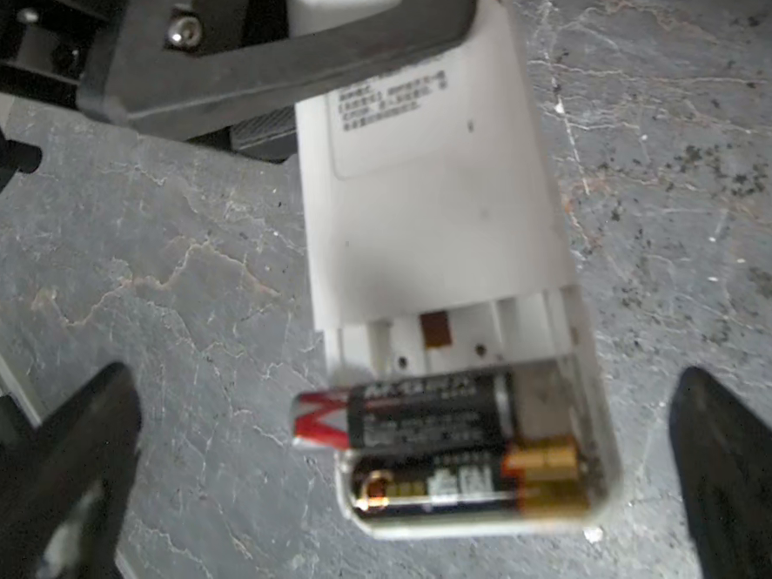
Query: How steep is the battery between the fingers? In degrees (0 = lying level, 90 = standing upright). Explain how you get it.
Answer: Ends: right x=569, y=401; left x=291, y=424
Axis, left to right (right, down, forward): x=0.93, y=-0.11, z=-0.35
Up: x=-0.56, y=0.14, z=-0.82
Result: 15 degrees
